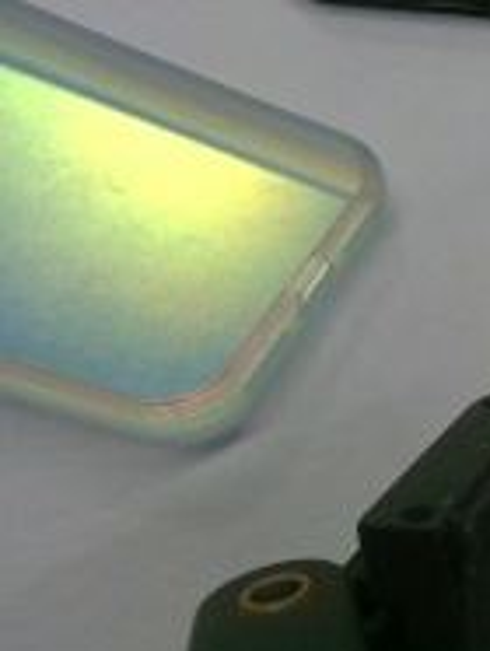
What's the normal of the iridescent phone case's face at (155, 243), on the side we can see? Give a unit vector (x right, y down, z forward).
[-0.17, -0.54, -0.82]
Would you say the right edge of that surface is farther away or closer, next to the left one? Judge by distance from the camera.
Closer
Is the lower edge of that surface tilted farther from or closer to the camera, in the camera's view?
Closer
